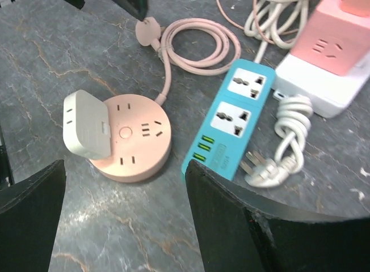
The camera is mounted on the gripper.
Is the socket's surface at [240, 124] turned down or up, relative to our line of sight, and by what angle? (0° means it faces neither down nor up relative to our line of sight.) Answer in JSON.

{"direction": "up", "degrees": 26}

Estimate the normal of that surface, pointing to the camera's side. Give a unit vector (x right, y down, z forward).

(0.05, -0.39, -0.92)

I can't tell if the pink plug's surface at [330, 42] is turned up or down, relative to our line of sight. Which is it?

down

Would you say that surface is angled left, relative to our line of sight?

yes

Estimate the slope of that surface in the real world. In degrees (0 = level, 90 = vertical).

88 degrees

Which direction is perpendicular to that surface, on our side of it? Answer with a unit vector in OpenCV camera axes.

(-0.57, 0.73, -0.38)

